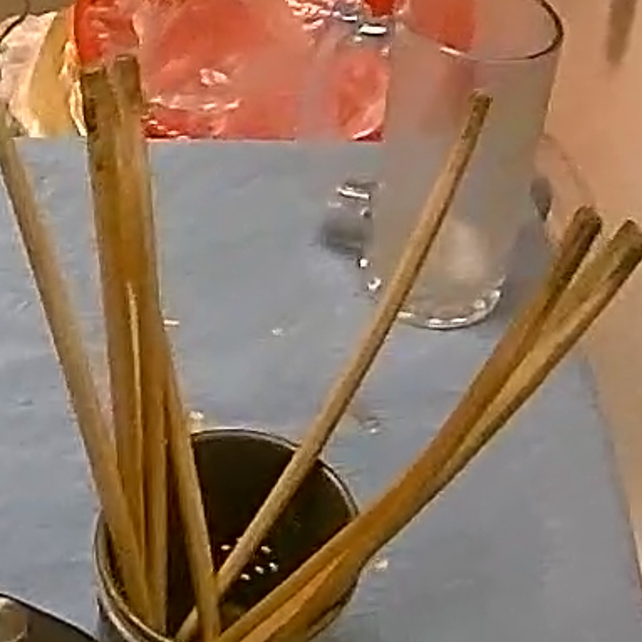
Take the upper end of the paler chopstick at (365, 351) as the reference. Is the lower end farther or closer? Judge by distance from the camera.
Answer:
Farther
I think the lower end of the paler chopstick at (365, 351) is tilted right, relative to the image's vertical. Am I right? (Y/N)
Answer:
N
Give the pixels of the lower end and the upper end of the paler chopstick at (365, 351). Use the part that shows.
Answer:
(217, 592) and (485, 95)
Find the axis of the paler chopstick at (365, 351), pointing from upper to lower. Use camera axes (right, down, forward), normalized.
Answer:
(-0.45, 0.85, 0.29)
